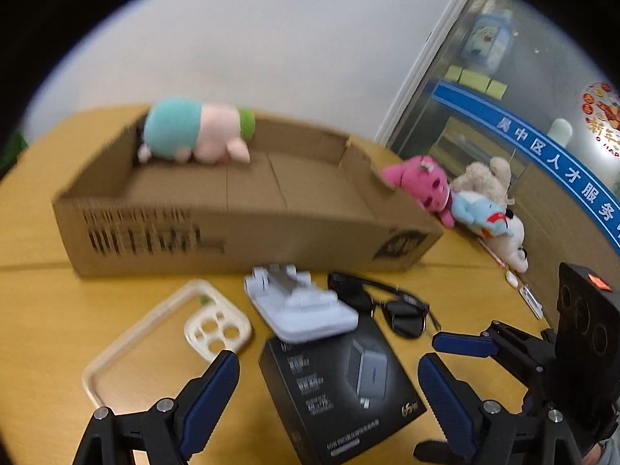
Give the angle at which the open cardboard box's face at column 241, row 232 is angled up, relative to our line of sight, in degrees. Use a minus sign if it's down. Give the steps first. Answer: Normal (right, down, forward): x=0.27, y=0.68, z=-0.68
Result: -43
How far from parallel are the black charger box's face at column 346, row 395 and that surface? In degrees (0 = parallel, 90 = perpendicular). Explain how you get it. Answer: Normal (right, down, forward): x=0.30, y=-0.75, z=-0.59
Other normal: x=0.27, y=0.68, z=-0.68
Result: 88 degrees
